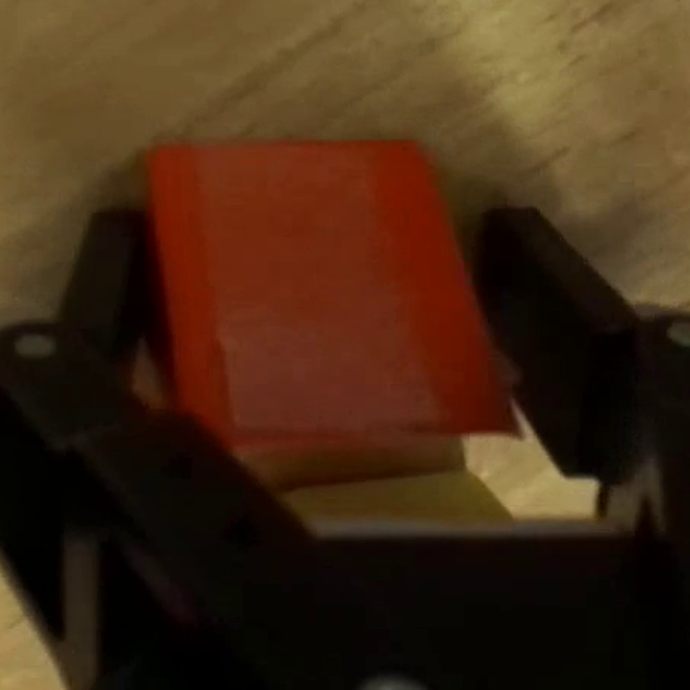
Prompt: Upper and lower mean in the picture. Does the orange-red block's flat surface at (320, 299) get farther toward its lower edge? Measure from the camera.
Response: No

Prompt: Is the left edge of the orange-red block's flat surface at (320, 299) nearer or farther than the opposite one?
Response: Nearer

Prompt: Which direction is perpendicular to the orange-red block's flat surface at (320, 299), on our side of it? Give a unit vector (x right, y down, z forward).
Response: x=0.23, y=-0.45, z=-0.86

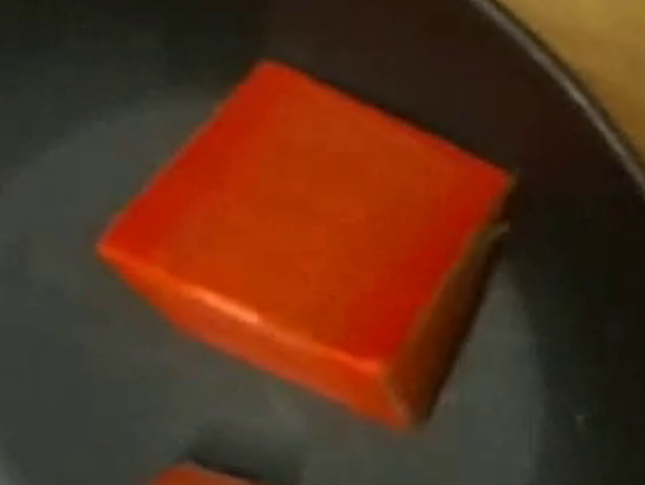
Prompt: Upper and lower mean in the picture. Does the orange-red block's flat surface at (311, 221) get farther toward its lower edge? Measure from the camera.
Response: No

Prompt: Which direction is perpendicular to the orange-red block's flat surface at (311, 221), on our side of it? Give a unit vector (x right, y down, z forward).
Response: x=0.14, y=-0.65, z=-0.75

